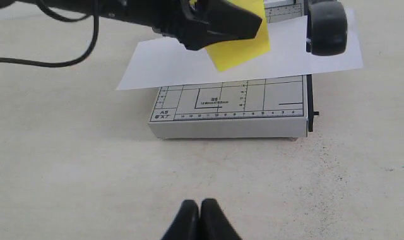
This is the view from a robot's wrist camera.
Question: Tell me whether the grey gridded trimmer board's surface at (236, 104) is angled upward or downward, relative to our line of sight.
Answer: Up

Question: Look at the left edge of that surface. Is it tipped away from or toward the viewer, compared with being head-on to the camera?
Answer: Away

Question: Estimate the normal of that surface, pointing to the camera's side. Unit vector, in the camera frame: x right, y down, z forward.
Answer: [-0.26, -0.63, -0.73]

